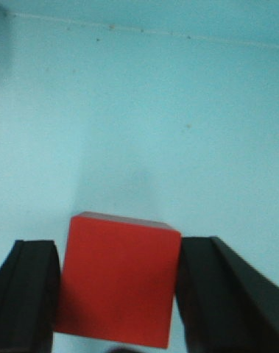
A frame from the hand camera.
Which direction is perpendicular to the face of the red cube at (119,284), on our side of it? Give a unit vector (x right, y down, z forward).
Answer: (0.11, -0.06, -0.99)
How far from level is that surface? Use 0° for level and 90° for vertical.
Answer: 2 degrees.
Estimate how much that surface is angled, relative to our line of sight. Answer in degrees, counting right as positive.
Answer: 4
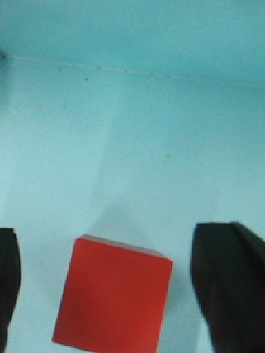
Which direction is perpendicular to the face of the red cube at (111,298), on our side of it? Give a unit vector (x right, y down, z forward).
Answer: (0.07, -0.14, -0.99)
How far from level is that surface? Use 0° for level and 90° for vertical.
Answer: 2 degrees.
